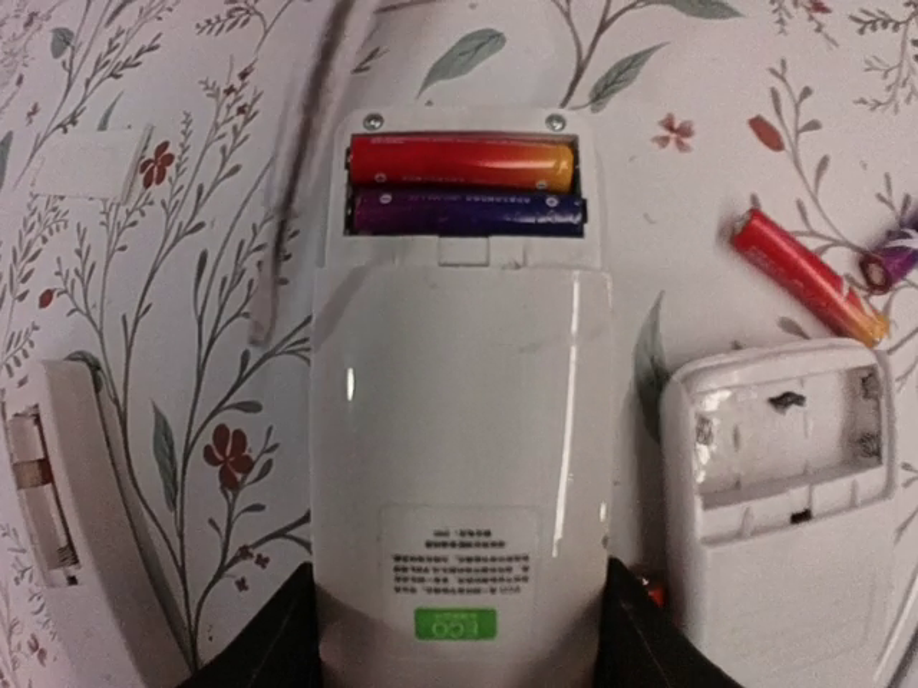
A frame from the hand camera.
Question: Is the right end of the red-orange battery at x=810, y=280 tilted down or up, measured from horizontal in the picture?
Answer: down

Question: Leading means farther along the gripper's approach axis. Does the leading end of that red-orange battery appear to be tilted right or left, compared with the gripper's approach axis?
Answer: left

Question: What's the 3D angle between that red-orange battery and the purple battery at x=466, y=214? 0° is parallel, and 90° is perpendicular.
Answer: 33 degrees

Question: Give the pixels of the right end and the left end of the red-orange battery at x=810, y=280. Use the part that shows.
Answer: x=881, y=341 and x=736, y=223

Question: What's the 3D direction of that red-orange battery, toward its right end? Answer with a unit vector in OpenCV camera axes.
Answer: [0.83, 0.54, -0.13]

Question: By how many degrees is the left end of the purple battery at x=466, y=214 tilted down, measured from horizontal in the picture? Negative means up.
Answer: -1

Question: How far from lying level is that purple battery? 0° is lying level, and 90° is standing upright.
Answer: 7 degrees

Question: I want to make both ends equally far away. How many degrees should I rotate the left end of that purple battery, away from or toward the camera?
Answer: 0 degrees

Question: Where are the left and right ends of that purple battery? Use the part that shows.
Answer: x=349, y=215 and x=584, y=217

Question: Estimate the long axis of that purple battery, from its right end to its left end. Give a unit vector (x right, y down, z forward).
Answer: [-1.00, -0.01, 0.01]

